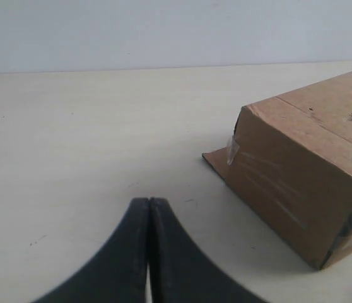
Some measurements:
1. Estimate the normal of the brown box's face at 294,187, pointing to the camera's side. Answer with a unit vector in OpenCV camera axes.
(-0.82, 0.30, -0.50)
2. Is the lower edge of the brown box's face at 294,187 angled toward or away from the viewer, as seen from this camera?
Away.
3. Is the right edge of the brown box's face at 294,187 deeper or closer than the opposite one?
Closer.
